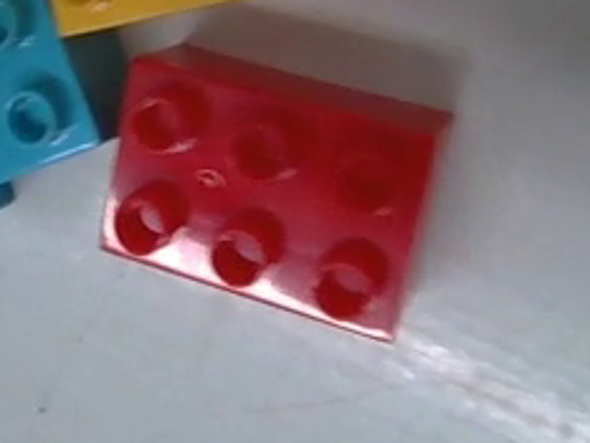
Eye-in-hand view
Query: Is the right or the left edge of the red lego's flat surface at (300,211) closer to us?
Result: the right edge
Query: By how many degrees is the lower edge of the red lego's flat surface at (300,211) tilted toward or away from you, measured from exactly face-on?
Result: away from me by 14°
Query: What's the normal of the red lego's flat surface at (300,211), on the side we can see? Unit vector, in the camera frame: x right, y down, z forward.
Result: x=-0.27, y=0.24, z=-0.93
